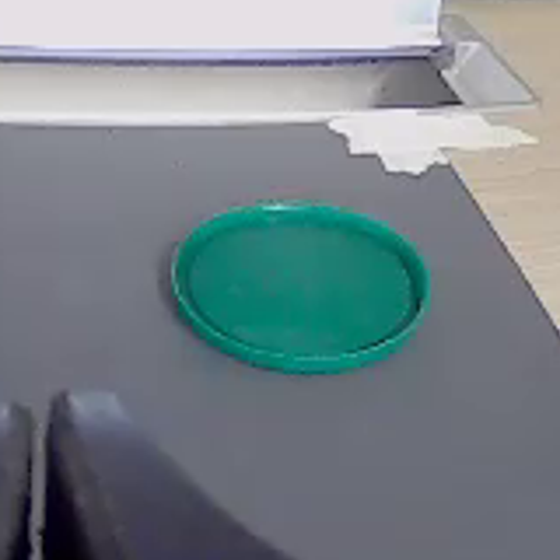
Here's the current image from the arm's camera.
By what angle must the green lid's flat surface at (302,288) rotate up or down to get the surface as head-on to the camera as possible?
turn it 50 deg down
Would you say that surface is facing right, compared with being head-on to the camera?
yes
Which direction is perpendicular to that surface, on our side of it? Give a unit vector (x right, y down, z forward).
(0.15, -0.76, -0.63)
